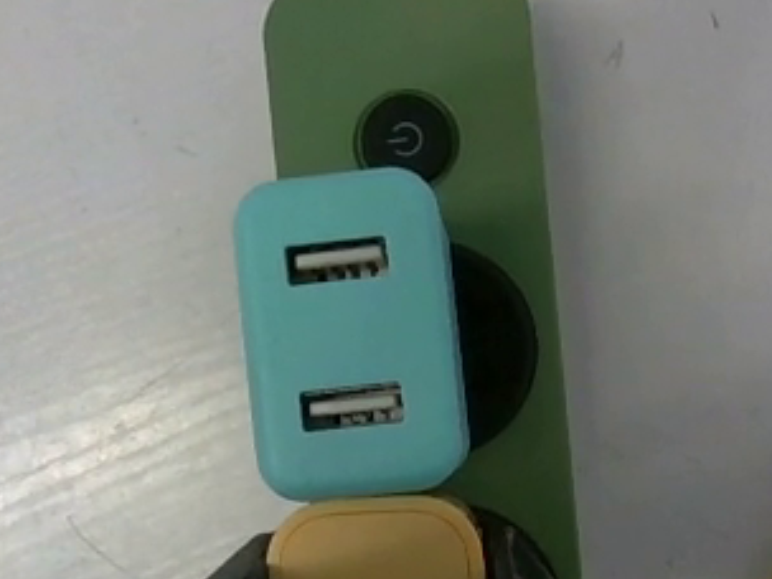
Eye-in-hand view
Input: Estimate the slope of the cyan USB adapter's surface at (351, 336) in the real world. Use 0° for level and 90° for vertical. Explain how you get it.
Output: Normal (right, down, forward): x=0.01, y=-0.08, z=-1.00
Up: x=-0.05, y=-0.10, z=-0.99
Result: 3°.
